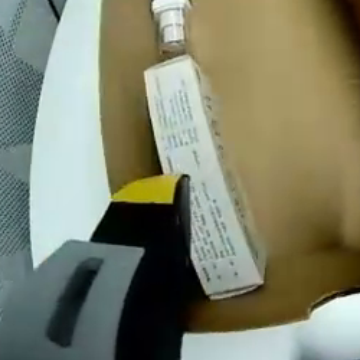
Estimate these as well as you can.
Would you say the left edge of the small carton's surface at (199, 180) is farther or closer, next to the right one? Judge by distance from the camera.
Farther

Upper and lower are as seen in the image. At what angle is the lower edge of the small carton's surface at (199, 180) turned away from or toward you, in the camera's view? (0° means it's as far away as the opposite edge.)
2 degrees toward me

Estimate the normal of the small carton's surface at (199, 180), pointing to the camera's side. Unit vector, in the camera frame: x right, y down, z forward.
(-0.23, -0.04, -0.97)

